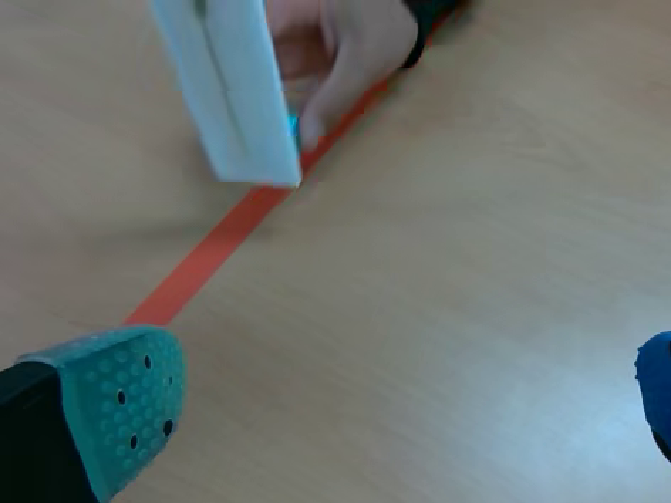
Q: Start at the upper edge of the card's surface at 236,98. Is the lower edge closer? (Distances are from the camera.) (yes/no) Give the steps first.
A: Normal (right, down, forward): [-0.23, 0.73, -0.64]
Result: No.
